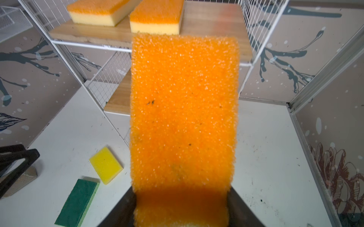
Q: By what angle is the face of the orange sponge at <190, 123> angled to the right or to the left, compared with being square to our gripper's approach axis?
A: Left by 2 deg.
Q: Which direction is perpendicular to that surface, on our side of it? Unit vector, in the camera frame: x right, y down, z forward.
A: (-0.02, 0.03, -1.00)
